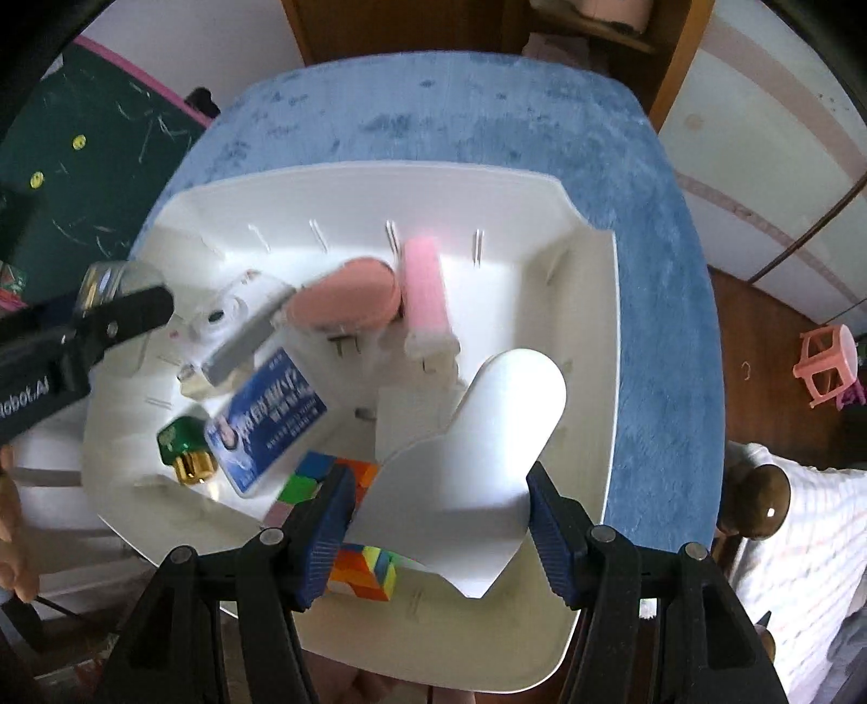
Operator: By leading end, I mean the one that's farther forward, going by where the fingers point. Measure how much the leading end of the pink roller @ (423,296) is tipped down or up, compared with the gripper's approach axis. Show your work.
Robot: Ends: upper (415,236); lower (431,357)
Axis, lower to upper (right, down, forward): (-0.11, -0.76, 0.64)
Fingers: (0.01, -0.17, 0.99)
Result: Up by 41°
